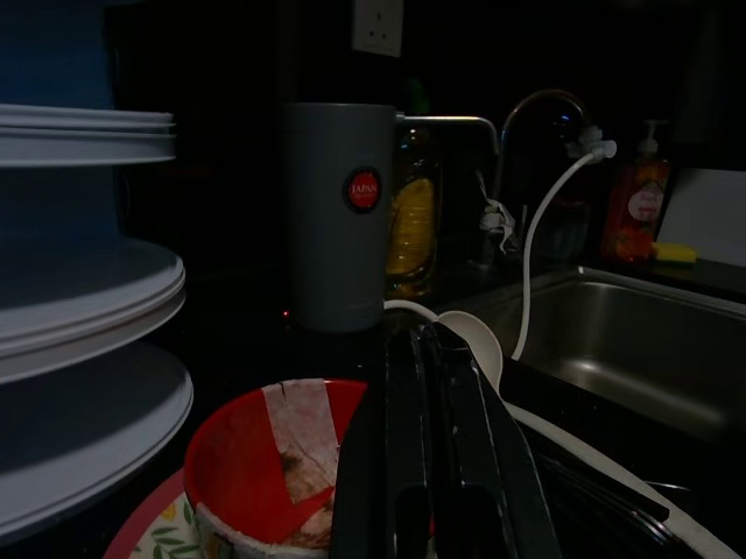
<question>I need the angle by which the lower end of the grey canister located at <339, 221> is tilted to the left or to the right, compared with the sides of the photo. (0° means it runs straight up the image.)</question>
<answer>To the right by 3°.</answer>
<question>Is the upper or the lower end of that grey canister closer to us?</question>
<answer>The upper end.</answer>
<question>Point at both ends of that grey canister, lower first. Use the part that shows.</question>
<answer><345, 332> and <333, 104></answer>
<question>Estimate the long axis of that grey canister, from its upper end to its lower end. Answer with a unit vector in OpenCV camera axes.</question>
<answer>(0.03, 0.93, 0.37)</answer>
